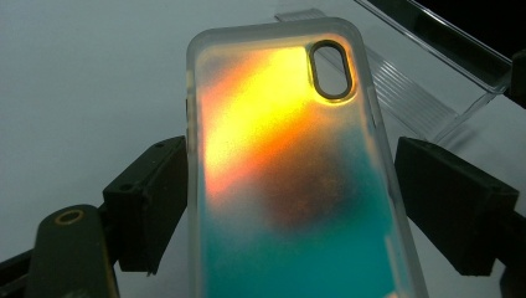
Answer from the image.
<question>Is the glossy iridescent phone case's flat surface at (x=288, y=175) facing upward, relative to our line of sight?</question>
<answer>yes</answer>
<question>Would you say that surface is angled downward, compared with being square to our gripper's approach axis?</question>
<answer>no</answer>
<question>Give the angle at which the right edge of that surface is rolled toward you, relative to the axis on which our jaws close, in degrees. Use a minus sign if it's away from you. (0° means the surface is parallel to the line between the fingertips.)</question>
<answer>4</answer>
